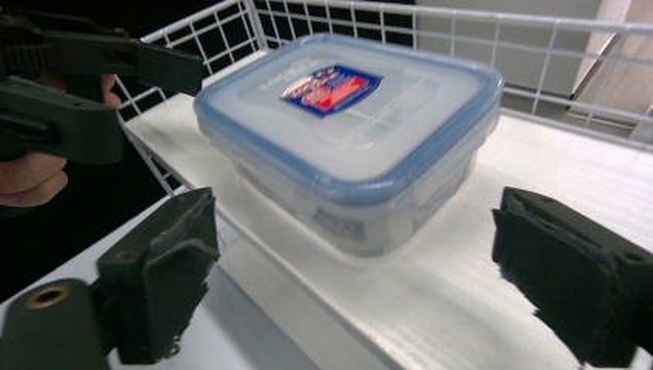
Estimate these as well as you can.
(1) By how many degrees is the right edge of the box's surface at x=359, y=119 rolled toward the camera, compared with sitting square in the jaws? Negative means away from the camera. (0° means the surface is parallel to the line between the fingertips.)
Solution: 10
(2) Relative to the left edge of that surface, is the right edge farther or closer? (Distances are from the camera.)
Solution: closer
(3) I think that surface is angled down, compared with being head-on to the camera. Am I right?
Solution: no
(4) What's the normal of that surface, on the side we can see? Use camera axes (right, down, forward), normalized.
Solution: (-0.17, -0.71, -0.68)
